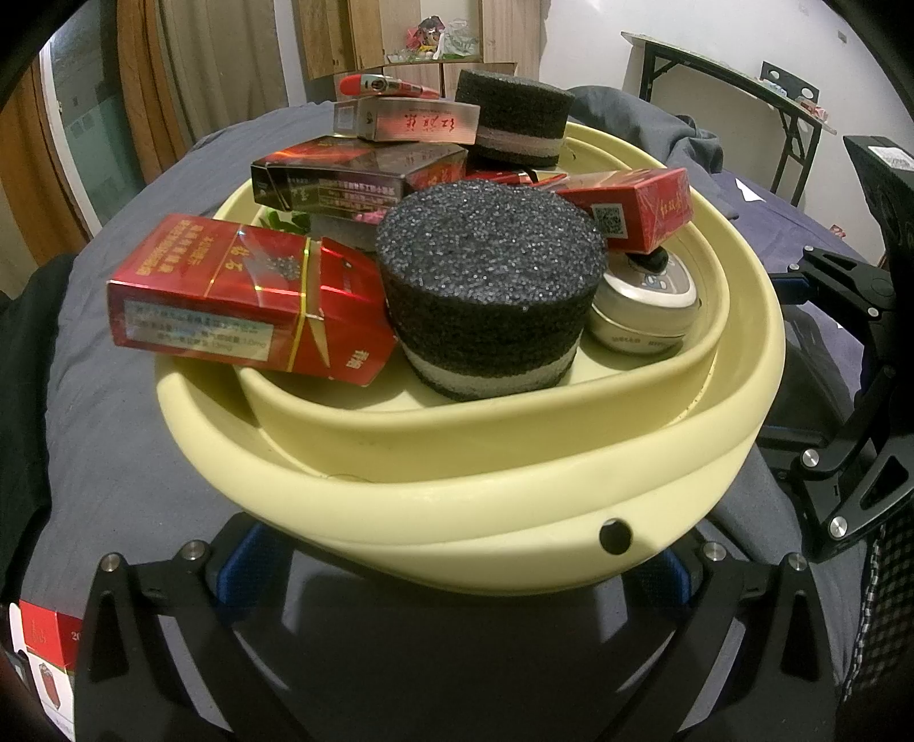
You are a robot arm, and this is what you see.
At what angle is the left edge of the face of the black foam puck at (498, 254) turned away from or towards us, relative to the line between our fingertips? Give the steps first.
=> Normal (right, down, forward): [0.03, -0.51, -0.86]
Line between the fingertips: [1.00, 0.01, 0.03]
Result: 0 degrees
